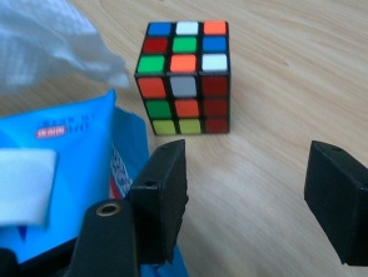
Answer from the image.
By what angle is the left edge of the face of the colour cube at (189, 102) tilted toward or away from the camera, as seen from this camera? 5 deg away
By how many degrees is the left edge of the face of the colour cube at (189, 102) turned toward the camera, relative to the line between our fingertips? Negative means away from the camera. 1
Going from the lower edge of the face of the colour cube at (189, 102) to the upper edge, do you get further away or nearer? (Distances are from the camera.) Nearer
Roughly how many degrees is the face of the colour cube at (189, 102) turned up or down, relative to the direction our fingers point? 36 deg down
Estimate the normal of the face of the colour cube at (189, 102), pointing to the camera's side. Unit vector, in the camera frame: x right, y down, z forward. x=-0.07, y=0.79, z=-0.61
